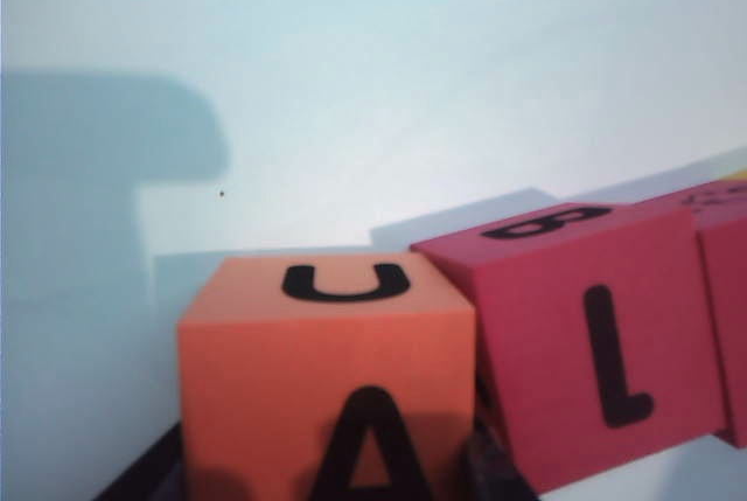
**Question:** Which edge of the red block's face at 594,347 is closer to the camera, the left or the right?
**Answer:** Left

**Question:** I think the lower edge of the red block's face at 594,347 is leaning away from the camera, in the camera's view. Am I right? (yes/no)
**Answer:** Yes

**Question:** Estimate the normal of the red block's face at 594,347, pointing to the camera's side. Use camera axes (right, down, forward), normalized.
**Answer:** (0.16, 0.08, -0.98)

